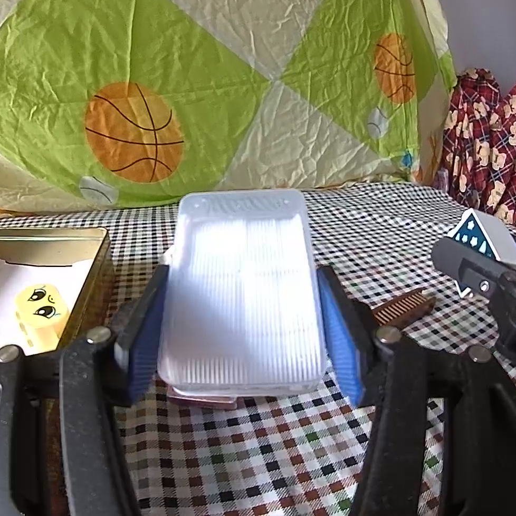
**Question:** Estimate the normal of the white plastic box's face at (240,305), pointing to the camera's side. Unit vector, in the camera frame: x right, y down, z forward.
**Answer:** (0.04, -0.44, -0.89)

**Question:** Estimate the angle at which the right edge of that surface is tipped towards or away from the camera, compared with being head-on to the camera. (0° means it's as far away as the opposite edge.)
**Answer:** 0 degrees

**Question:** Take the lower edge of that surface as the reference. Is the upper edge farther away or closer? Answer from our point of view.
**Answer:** Farther away

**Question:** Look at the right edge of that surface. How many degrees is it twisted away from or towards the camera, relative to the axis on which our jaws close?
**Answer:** 1 degree towards

